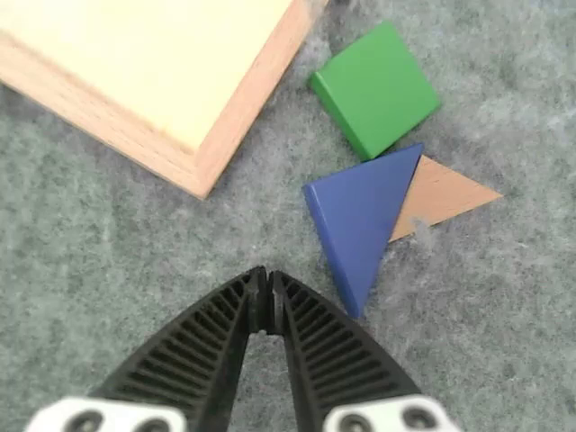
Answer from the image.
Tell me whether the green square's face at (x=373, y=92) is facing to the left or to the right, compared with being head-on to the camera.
right
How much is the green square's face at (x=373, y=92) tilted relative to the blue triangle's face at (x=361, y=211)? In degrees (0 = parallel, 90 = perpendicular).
2 deg
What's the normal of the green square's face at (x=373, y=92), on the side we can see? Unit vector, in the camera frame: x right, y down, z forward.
(0.21, -0.02, -0.98)
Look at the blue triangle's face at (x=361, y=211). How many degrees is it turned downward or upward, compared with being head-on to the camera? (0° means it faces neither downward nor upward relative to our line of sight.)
3 deg up
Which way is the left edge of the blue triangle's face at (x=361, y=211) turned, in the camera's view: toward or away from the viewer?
toward
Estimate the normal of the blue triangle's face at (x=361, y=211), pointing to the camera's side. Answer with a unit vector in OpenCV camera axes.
(0.23, -0.04, -0.97)
